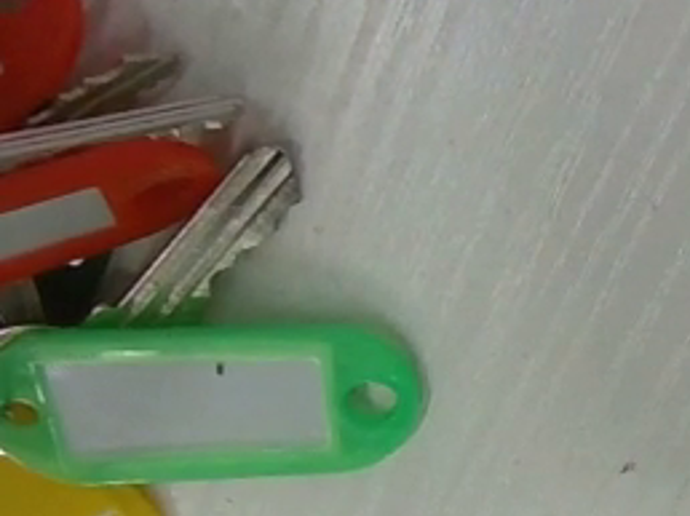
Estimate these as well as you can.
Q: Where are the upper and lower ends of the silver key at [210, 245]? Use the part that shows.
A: [291, 159] and [124, 334]
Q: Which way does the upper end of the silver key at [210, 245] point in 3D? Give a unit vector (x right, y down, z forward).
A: (0.63, -0.70, -0.32)
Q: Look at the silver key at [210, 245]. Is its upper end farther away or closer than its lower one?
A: Closer.
